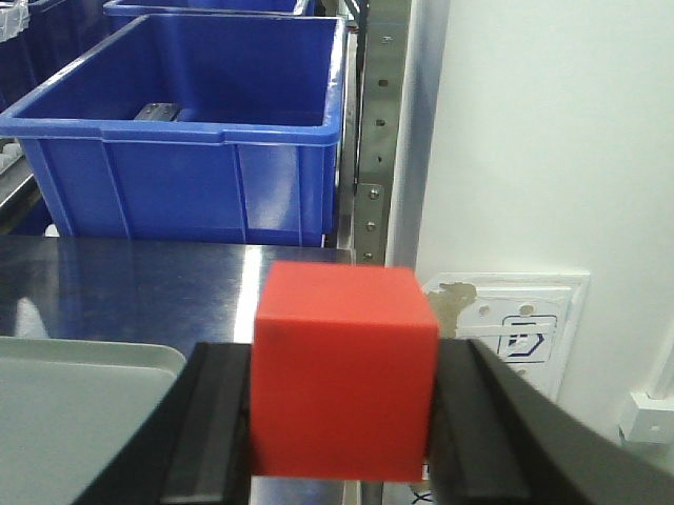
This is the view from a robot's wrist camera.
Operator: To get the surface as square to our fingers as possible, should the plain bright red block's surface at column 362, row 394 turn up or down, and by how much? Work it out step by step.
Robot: Normal (right, down, forward): x=0.02, y=0.39, z=-0.92
Fingers: x=-0.01, y=-0.39, z=0.92
Result: 0 degrees
